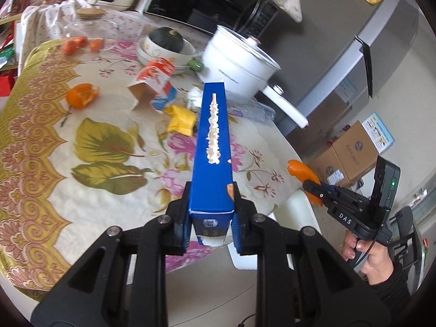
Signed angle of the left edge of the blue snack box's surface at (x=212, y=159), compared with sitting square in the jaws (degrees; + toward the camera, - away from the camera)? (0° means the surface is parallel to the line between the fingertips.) -2
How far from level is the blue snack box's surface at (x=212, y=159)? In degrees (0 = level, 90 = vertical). 30 degrees
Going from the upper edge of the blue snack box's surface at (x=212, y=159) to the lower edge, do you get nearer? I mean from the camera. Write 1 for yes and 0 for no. 1
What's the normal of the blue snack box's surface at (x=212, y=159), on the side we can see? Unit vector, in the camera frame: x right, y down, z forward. [0.01, -0.59, -0.81]
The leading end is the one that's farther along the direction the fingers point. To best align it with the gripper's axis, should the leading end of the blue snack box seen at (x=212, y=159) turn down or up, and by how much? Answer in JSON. {"turn": "down", "degrees": 33}
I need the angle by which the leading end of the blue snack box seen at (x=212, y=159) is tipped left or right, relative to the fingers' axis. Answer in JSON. {"direction": "right", "degrees": 2}
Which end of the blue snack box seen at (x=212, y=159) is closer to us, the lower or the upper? the lower end
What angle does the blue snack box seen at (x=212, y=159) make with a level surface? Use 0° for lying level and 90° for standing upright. 1 degree
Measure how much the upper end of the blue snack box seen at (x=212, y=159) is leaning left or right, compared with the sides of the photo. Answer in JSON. {"direction": "right", "degrees": 1}
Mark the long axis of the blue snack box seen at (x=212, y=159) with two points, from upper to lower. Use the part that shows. (x=213, y=82) and (x=211, y=236)
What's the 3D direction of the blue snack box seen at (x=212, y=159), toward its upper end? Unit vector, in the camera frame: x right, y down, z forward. [-0.01, -0.81, 0.58]
